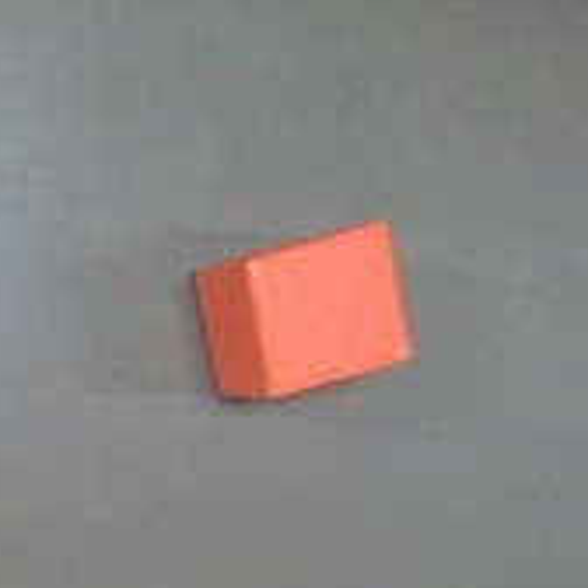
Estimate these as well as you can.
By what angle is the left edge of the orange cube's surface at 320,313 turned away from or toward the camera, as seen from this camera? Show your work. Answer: Normal (right, down, forward): x=0.42, y=0.01, z=-0.91
Result: Toward the camera by 26 deg.
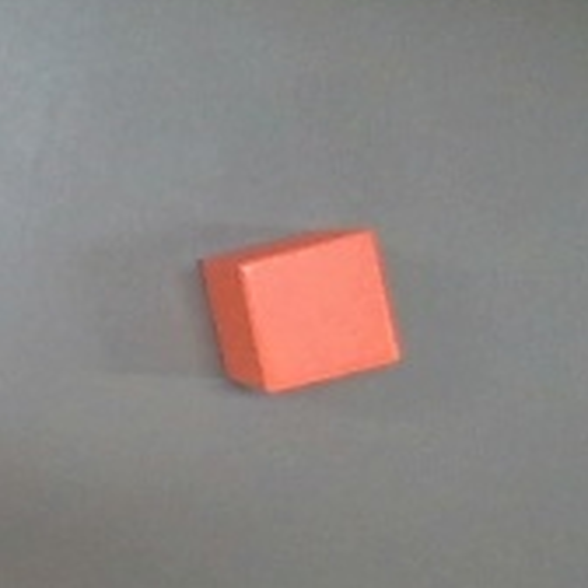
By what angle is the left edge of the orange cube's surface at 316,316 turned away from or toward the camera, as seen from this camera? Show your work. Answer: Normal (right, down, forward): x=0.36, y=0.09, z=-0.93
Result: Toward the camera by 22 deg.
